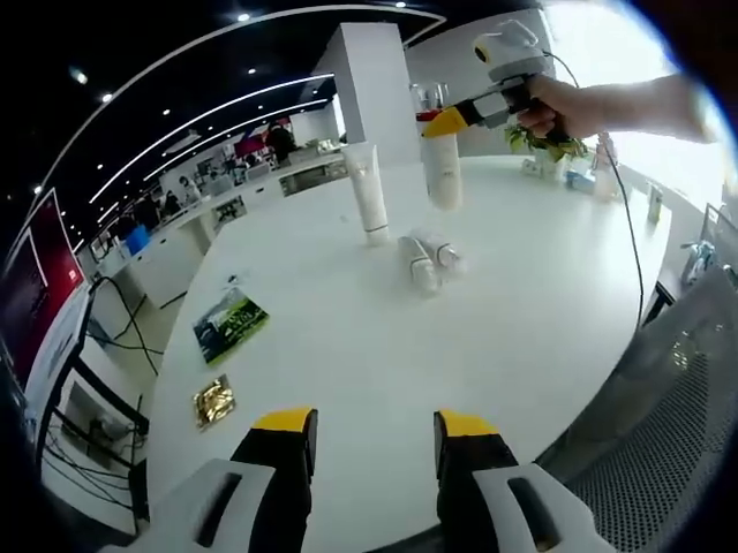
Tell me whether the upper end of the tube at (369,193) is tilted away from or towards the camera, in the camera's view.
towards

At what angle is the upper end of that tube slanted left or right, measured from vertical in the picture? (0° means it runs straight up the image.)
13° left

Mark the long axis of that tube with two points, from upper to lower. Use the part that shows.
(357,143) and (380,244)

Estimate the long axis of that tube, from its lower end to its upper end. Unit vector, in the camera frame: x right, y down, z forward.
[-0.21, -0.81, -0.54]

